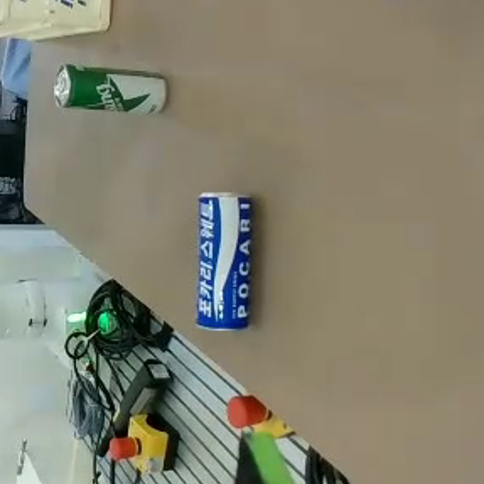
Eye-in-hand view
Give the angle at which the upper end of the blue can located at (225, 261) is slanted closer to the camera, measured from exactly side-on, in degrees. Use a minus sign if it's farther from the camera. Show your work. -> Ends: upper (228, 193); lower (220, 330)
Axis, lower to upper (right, down, forward): [0.05, -1.00, -0.04]
Result: 5
